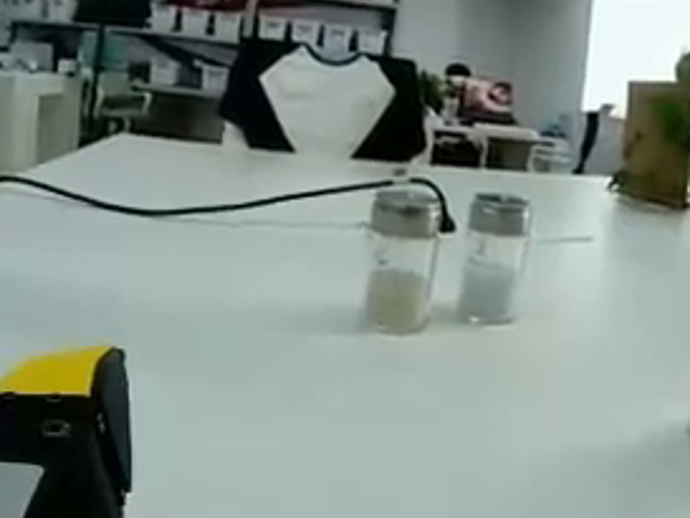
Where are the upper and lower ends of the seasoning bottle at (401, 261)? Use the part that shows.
(406, 189) and (396, 333)
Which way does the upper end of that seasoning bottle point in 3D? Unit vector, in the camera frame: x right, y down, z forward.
x=0.05, y=-0.97, z=-0.25
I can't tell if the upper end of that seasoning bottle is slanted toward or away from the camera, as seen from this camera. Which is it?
toward
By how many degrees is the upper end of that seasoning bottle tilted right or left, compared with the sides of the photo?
4 degrees right
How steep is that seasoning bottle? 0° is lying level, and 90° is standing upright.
85 degrees
